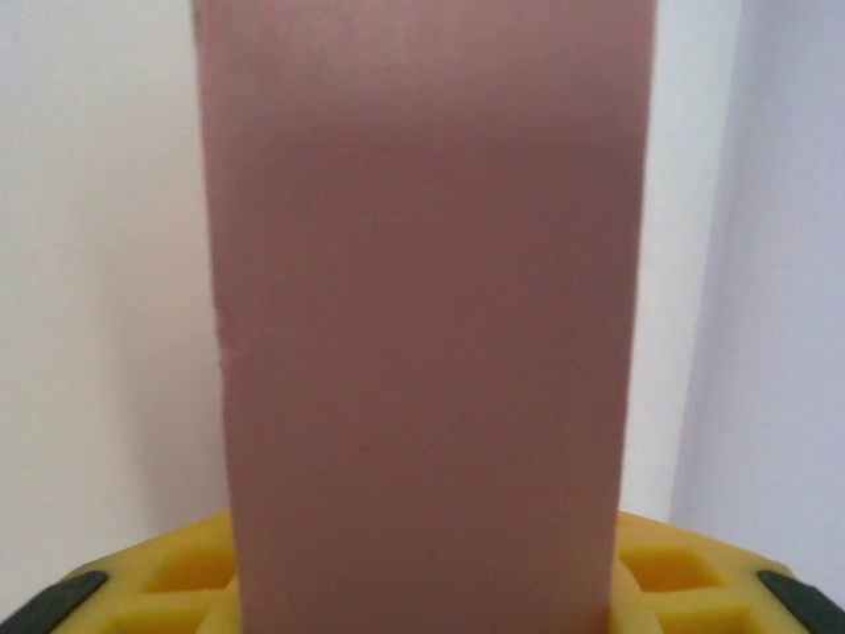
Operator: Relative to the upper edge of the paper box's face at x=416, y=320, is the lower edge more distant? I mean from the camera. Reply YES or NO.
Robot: YES
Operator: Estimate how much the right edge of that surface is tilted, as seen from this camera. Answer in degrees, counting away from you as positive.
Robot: 3
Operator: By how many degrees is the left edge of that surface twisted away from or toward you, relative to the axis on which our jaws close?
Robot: 4 degrees toward me
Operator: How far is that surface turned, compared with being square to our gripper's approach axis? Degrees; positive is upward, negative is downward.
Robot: 16
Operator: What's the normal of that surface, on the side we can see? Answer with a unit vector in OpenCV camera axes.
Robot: x=0.06, y=0.17, z=-0.98
